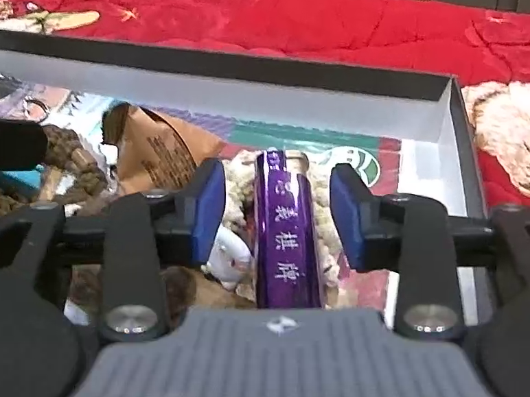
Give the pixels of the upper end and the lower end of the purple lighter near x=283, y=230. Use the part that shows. x=275, y=149 and x=292, y=311
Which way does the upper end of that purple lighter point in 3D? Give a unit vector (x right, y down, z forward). (-0.05, -0.74, 0.67)
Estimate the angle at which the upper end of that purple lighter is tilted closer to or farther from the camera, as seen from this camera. 39 deg farther
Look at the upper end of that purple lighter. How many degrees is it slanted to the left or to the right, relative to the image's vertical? 6 deg left
